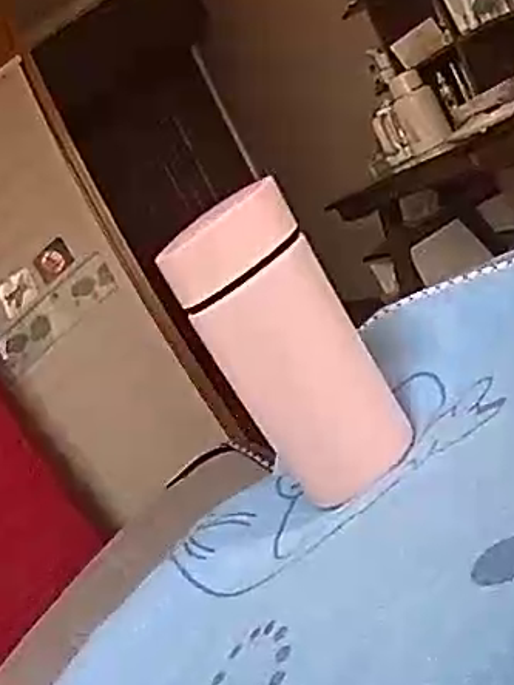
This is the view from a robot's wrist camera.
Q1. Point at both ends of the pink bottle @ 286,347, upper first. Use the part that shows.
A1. 212,208 and 367,484

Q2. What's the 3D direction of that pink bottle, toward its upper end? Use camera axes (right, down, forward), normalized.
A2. x=-0.53, y=-0.82, z=-0.22

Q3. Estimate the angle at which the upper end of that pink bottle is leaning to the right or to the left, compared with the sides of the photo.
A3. 29 degrees to the left.

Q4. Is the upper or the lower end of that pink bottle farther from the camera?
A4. The lower end.

